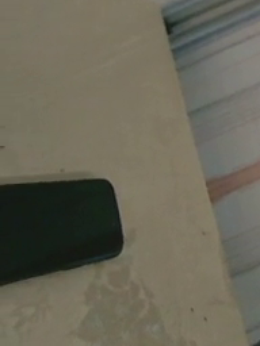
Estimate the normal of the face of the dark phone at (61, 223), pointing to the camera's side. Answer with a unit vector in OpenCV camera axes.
(0.73, -0.30, -0.62)
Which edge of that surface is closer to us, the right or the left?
the left edge
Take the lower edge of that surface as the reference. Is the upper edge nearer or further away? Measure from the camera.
further away
